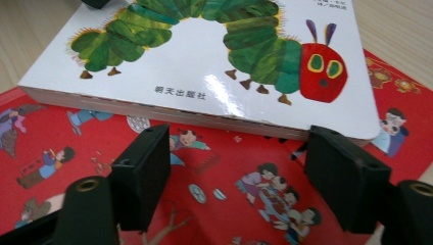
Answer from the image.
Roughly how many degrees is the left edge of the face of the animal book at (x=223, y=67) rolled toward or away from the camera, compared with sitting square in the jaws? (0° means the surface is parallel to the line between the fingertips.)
1° toward the camera.
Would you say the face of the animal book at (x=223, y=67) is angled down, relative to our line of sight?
No.
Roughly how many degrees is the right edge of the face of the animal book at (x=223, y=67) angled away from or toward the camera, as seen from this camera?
4° away from the camera.
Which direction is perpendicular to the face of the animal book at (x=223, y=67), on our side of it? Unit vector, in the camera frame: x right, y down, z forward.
[0.03, -0.49, -0.87]
